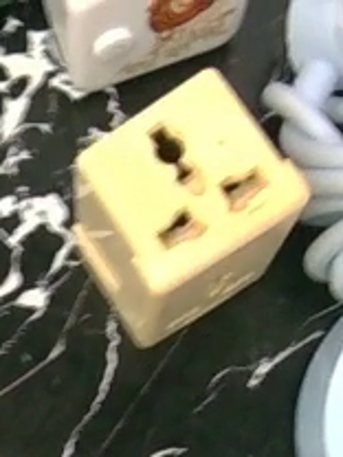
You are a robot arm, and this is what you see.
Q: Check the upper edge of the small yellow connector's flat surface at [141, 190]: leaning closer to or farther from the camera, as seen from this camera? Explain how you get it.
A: Normal (right, down, forward): x=0.07, y=-0.28, z=-0.96
Result: Farther
